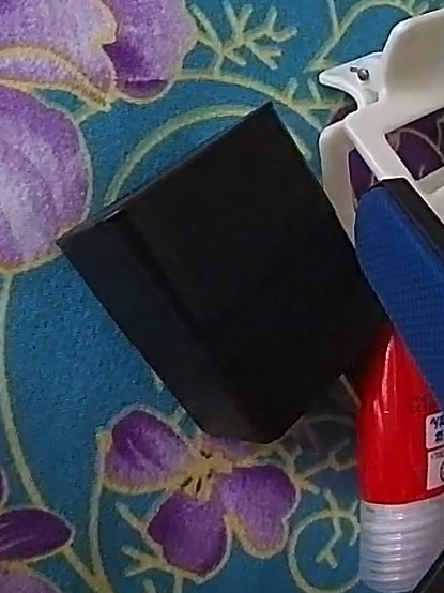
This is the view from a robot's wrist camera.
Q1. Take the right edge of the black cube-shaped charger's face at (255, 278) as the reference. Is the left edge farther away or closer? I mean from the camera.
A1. closer

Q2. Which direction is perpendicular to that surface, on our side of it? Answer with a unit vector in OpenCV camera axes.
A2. [0.51, 0.04, -0.86]

